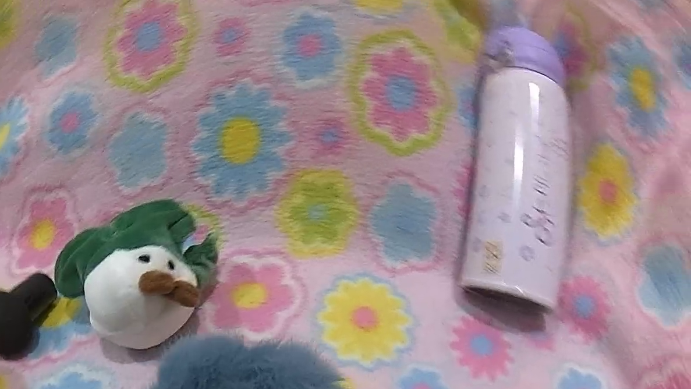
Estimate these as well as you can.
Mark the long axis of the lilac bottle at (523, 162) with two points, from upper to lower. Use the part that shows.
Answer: (513, 26) and (512, 300)
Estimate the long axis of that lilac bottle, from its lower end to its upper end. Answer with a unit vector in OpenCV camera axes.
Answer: (0.16, -0.94, 0.31)
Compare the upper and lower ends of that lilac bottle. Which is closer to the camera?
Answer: Lower.
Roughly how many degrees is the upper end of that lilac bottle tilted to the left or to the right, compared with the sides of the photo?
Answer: 0°.
